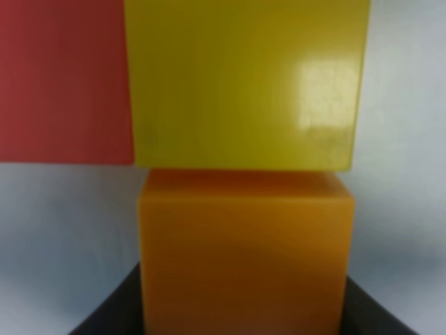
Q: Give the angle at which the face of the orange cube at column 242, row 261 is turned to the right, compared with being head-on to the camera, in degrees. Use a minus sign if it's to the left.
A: 4
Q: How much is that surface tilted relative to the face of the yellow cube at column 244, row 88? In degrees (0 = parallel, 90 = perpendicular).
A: 3 deg
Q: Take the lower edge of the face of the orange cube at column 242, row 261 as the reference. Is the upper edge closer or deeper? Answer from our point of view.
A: closer
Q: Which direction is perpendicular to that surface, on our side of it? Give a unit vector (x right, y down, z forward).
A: x=0.03, y=0.31, z=-0.95
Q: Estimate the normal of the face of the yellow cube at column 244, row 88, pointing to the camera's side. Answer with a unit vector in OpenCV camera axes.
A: x=0.01, y=0.27, z=-0.96
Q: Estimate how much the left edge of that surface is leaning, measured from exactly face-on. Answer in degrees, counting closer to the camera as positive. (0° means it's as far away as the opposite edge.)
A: 3
